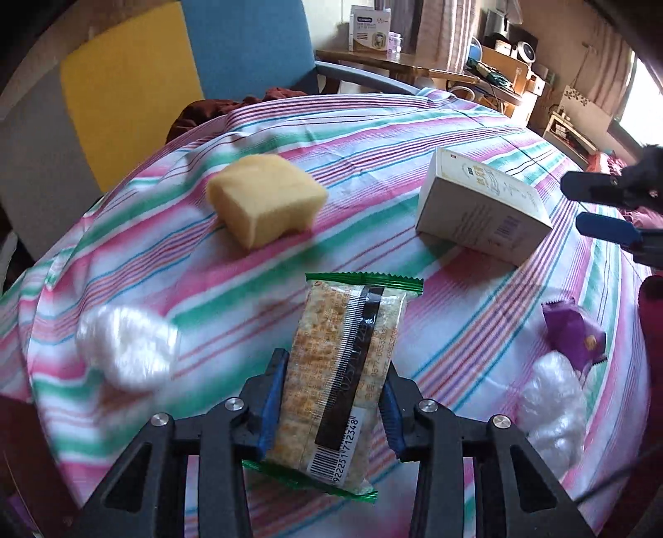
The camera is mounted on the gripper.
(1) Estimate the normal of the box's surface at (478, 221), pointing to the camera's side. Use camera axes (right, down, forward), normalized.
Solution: [-0.31, 0.77, -0.56]
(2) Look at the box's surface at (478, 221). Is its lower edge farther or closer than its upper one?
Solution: Farther
